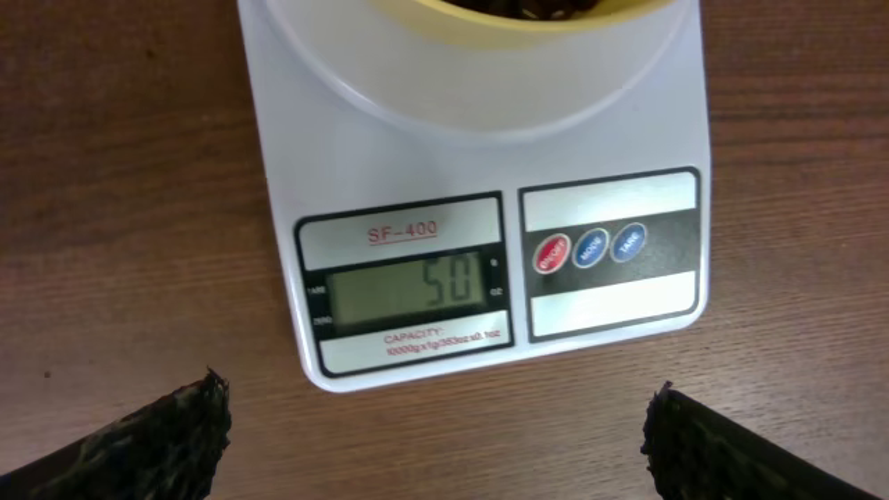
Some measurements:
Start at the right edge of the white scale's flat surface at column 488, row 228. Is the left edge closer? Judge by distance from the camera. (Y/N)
Y
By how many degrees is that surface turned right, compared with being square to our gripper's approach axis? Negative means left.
9
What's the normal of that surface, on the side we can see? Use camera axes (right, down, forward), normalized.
x=0.15, y=0.18, z=-0.97
